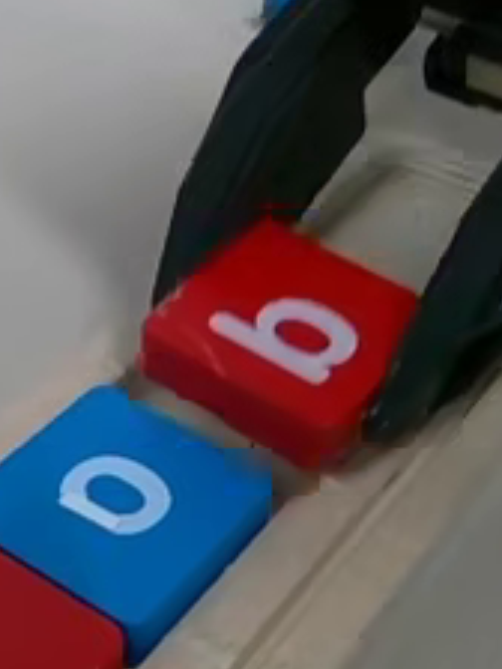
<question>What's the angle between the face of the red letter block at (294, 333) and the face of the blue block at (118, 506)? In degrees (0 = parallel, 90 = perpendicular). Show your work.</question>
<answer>Normal (right, down, forward): [0.06, -0.68, -0.73]
Other normal: [0.12, -0.76, -0.64]
Result: 8°.</answer>
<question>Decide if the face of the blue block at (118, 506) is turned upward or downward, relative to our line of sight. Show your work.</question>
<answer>Normal (right, down, forward): [0.12, -0.76, -0.64]
Result: Upward.</answer>
